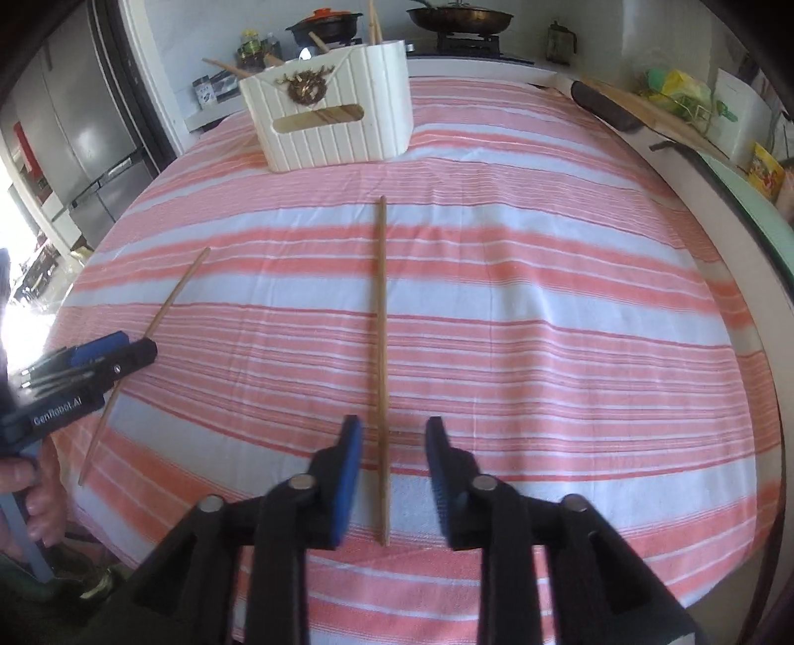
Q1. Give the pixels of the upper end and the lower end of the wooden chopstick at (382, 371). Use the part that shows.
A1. (381, 196) and (385, 546)

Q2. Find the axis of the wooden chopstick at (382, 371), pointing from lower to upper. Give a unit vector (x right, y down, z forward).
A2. (-0.03, -0.81, 0.59)

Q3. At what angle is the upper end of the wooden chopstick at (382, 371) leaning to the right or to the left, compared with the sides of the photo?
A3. left by 1 degree

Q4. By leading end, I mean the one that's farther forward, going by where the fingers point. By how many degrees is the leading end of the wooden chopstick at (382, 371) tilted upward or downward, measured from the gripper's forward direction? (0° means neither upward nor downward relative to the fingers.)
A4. up by 43 degrees

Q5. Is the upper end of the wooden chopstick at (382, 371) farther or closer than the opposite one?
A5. farther

